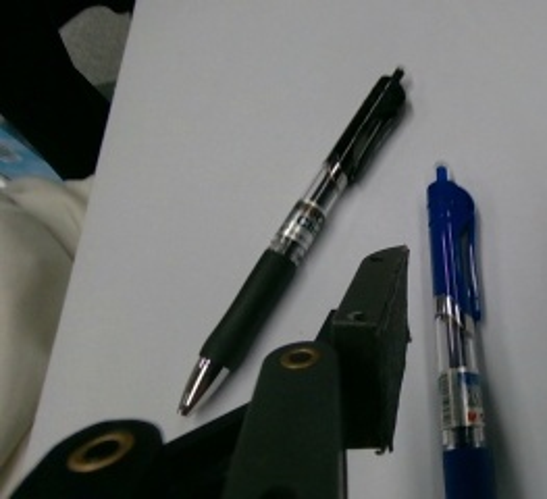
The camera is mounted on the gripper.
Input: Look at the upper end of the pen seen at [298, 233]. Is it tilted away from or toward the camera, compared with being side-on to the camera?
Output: Away from the camera.
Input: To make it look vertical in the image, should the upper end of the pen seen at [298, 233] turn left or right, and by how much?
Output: Turn it 33 degrees left.
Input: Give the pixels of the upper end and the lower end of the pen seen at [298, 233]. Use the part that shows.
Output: [404, 72] and [181, 413]
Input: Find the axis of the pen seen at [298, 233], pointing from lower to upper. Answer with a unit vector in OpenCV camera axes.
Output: (0.52, -0.82, 0.25)
